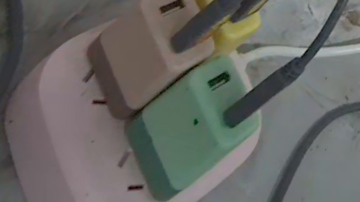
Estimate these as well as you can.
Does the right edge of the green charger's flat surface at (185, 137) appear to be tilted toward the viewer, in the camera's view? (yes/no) Yes.
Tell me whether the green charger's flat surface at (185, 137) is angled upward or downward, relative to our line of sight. Down.
